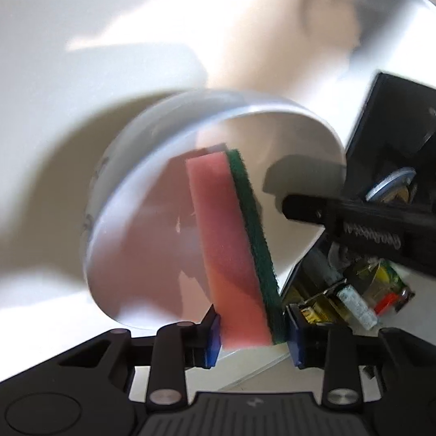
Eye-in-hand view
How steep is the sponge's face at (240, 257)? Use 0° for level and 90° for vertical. 70 degrees
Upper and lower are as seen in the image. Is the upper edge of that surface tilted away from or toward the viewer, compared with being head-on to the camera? away
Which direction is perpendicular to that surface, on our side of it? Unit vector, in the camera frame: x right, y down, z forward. [-0.16, -0.29, -0.94]
